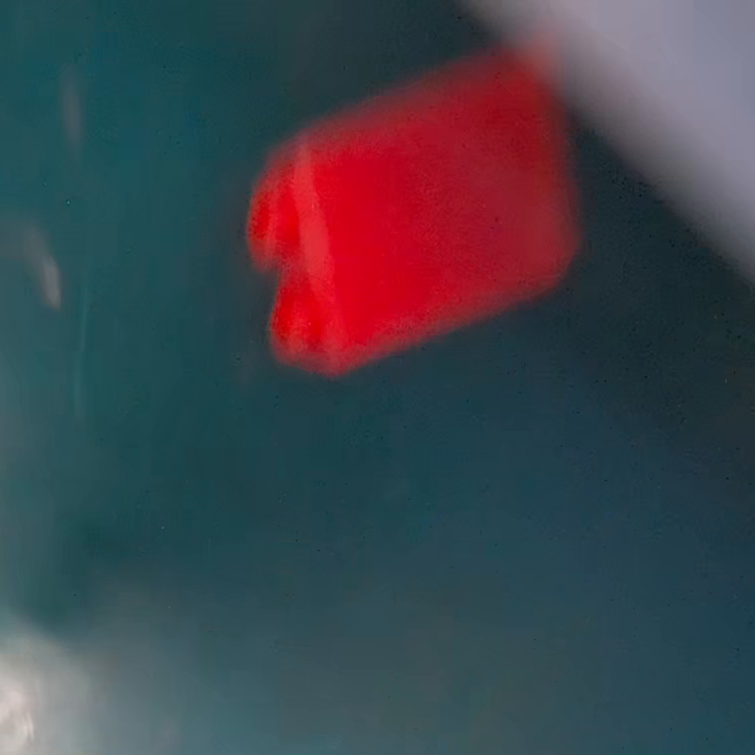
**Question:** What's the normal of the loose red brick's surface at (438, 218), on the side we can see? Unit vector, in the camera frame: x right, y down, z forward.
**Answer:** [0.46, 0.04, -0.89]

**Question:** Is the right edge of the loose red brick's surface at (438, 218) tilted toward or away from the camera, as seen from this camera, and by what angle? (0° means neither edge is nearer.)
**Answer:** away by 30 degrees

